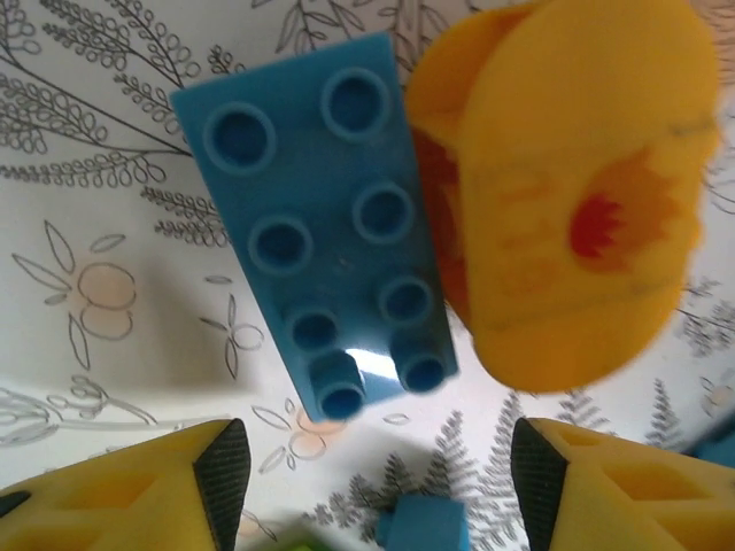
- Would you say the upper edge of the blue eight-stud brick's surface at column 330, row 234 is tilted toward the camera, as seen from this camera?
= Yes
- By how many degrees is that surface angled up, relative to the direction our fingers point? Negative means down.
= 0
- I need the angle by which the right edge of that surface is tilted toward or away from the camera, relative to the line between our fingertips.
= Away by 9 degrees
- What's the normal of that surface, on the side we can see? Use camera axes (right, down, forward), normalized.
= x=0.14, y=0.43, z=-0.89
